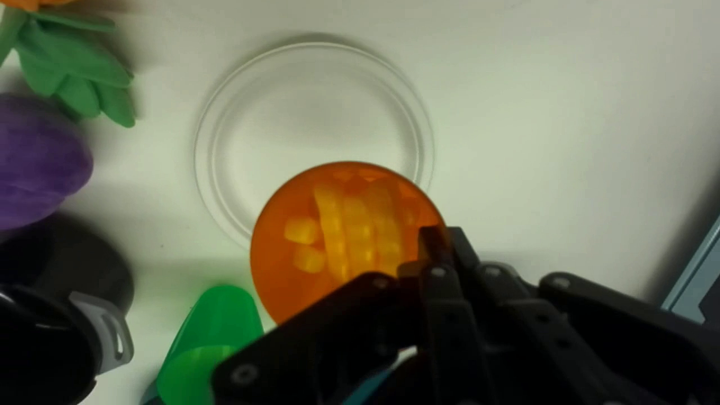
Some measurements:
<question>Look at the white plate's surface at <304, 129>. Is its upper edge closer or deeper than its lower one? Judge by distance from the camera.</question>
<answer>Closer</answer>
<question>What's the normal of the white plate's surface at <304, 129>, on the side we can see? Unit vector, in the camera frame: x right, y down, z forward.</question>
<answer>x=0.18, y=0.50, z=-0.85</answer>
